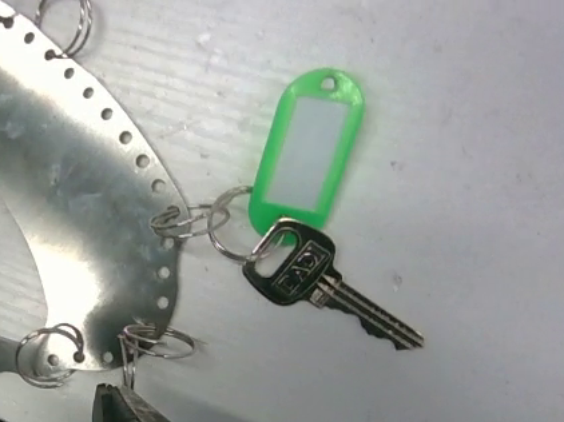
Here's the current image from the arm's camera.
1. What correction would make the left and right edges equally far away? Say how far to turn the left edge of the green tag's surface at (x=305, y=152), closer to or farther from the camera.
0°
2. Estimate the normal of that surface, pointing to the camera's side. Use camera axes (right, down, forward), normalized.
[-0.03, 0.19, -0.98]
